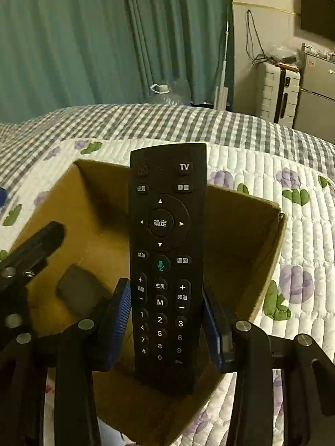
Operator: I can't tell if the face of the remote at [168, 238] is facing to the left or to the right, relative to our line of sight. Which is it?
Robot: Left.
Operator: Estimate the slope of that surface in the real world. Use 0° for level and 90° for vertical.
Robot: 38°.
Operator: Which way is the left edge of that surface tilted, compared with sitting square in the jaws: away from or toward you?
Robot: Away.
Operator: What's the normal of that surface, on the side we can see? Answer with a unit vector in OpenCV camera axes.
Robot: [-0.33, 0.03, -0.95]
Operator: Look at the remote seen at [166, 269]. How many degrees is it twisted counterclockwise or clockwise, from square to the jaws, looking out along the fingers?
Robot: 1° CW.
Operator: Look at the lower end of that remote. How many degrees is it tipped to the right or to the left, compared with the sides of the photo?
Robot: 1° left.
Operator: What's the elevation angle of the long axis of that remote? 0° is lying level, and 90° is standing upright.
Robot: 35°.
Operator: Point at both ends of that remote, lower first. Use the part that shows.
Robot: [164, 395] and [168, 142]
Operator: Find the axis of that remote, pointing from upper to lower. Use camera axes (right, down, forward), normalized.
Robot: [-0.01, 1.00, 0.02]
